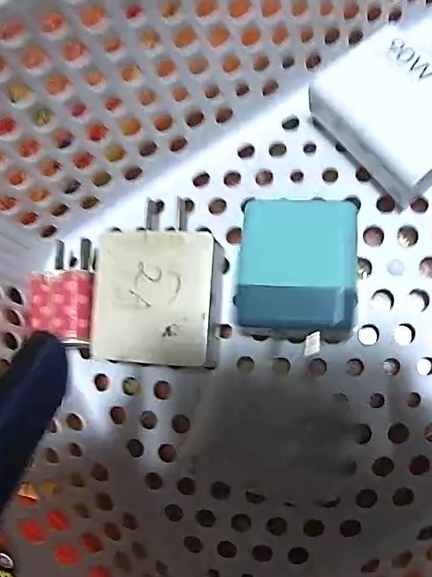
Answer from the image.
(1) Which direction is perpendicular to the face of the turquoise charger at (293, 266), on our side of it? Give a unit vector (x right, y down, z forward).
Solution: (-0.22, -0.19, -0.96)
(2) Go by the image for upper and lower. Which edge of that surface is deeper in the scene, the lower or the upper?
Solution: The upper edge.
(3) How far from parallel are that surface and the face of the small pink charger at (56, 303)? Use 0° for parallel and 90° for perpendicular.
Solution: 5°.
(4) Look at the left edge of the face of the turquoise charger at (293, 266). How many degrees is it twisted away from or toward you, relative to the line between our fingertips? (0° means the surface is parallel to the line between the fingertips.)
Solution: Away from me by 9°.
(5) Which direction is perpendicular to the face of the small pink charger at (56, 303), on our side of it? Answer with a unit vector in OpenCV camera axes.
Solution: (-0.14, -0.21, -0.97)
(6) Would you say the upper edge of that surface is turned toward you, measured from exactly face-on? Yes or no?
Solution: No.
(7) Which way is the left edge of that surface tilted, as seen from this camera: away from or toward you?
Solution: Away from me.
